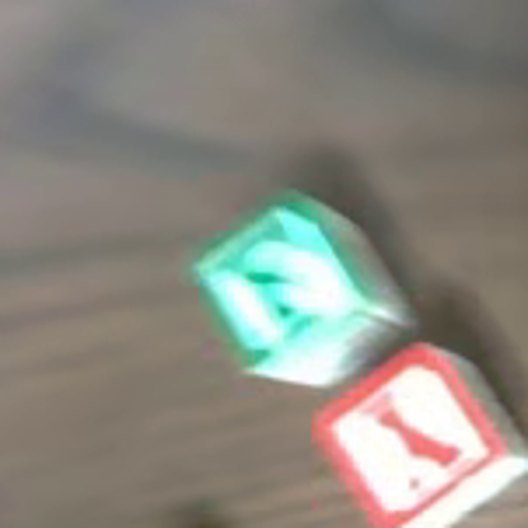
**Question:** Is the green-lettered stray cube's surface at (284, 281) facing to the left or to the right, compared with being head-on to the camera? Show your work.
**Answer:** Normal (right, down, forward): (-0.44, -0.13, -0.89)
Result: left

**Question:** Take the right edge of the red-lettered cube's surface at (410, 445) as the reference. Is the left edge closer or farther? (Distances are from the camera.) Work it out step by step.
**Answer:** Normal (right, down, forward): (-0.44, -0.14, -0.89)
Result: farther

